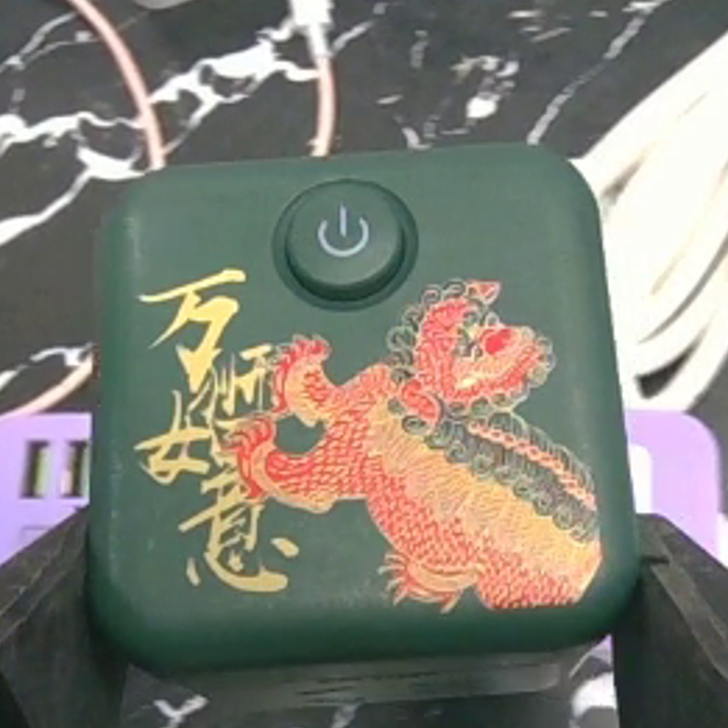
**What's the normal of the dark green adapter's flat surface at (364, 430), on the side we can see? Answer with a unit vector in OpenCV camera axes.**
x=-0.07, y=-0.34, z=-0.94

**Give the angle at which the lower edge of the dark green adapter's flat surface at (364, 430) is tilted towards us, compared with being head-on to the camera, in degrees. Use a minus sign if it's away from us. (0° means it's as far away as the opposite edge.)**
17

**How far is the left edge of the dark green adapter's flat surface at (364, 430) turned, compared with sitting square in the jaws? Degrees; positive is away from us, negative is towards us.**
1

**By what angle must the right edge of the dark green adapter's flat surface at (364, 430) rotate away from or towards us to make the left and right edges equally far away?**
Turn it away from us by 4°

